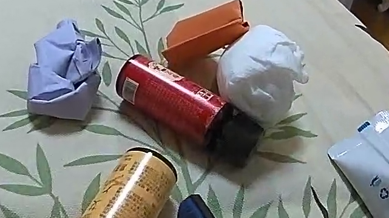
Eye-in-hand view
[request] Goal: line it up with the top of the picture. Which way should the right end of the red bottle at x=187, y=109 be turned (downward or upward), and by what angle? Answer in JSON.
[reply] {"turn": "up", "degrees": 30}
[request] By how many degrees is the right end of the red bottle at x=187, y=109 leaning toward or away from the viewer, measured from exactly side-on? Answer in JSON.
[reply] {"direction": "toward", "degrees": 15}
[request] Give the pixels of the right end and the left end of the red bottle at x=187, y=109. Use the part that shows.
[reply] x=254, y=149 and x=120, y=71
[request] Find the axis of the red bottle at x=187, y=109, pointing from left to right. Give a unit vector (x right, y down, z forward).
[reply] [0.85, 0.48, -0.23]
